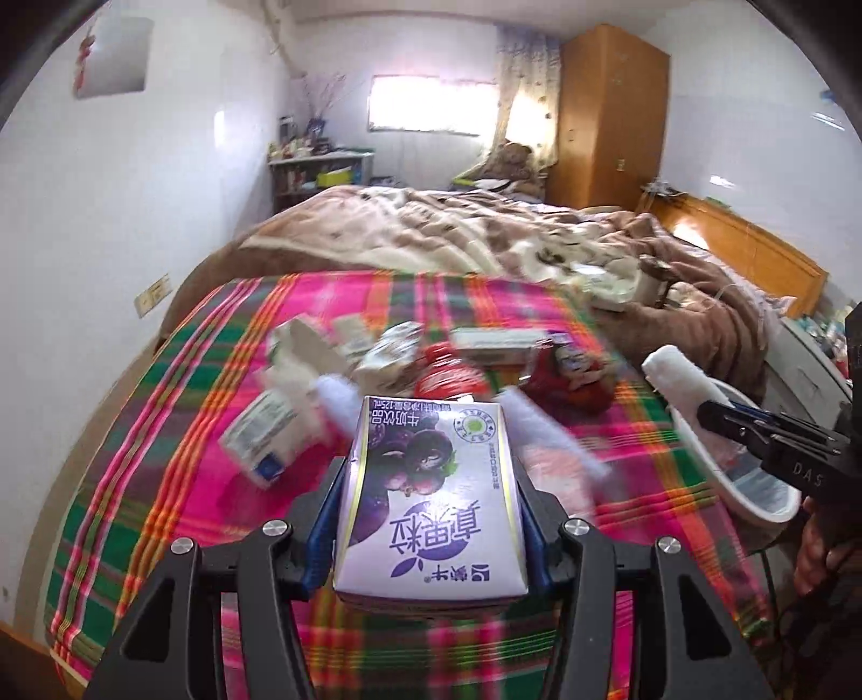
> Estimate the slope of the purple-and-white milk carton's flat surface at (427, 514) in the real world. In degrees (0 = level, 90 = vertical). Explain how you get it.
Normal (right, down, forward): x=0.01, y=-0.76, z=-0.65
Up: x=0.08, y=-0.82, z=-0.56
Result: 7°
